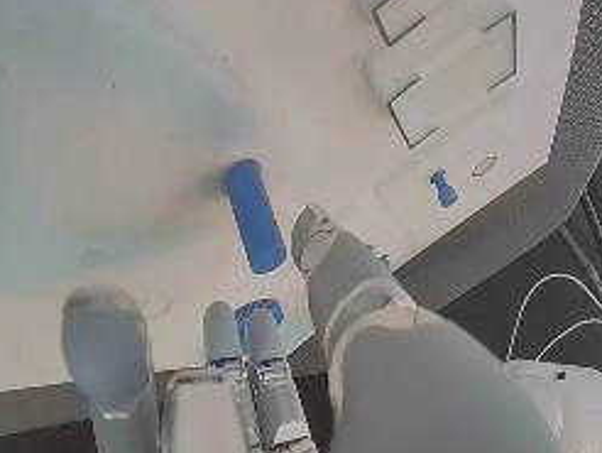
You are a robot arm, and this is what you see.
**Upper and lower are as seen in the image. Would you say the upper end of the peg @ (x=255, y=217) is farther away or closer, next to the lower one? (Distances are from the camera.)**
Farther away

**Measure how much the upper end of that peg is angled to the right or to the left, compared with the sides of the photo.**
Left by 17°

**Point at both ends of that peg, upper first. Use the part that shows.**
(x=238, y=162) and (x=271, y=270)

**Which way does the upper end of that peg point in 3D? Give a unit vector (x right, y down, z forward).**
[-0.36, -0.78, 0.51]

